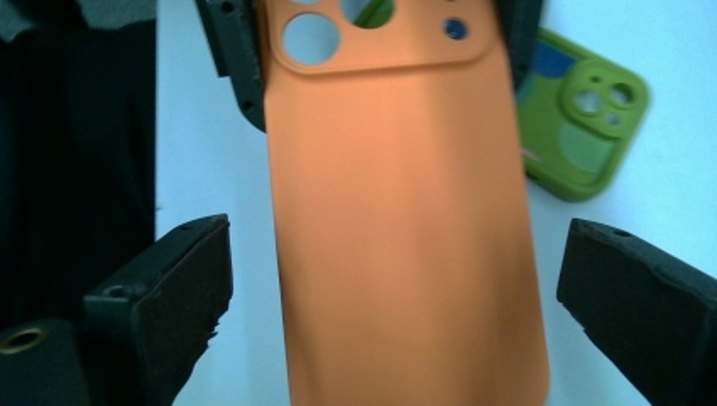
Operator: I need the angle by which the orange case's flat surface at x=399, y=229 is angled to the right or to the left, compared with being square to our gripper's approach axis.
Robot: Right by 7 deg.
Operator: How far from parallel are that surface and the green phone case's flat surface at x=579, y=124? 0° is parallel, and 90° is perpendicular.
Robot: 7 deg.
